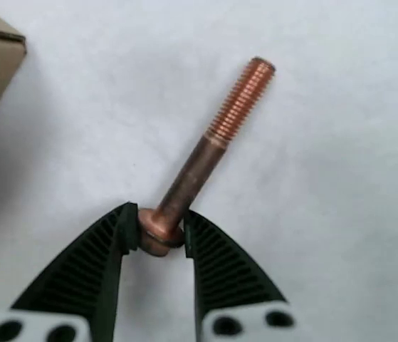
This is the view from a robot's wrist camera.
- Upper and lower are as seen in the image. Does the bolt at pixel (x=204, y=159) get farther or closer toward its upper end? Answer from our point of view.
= Closer
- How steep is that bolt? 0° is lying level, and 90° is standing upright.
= 4 degrees
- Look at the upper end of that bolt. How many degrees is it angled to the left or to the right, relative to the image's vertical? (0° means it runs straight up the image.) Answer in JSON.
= {"direction": "right", "degrees": 32}
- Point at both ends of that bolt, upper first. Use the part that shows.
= (x=266, y=60) and (x=146, y=251)
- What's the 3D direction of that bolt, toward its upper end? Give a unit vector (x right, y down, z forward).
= [0.52, -0.84, -0.16]
